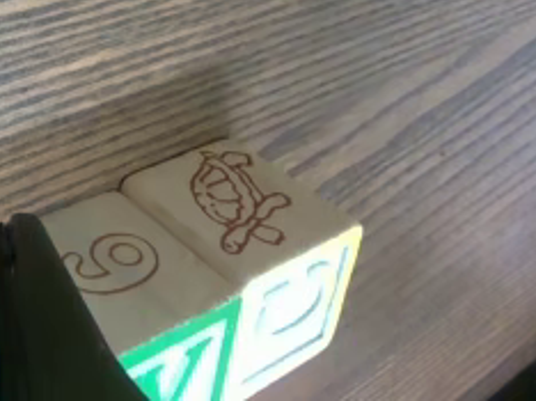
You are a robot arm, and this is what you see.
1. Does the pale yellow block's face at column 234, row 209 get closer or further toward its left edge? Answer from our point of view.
Closer
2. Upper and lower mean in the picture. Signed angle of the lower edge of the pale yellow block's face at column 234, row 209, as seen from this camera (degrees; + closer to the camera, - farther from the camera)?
52
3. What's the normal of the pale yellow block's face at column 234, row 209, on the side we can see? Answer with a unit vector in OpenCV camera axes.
[0.18, -0.79, -0.59]
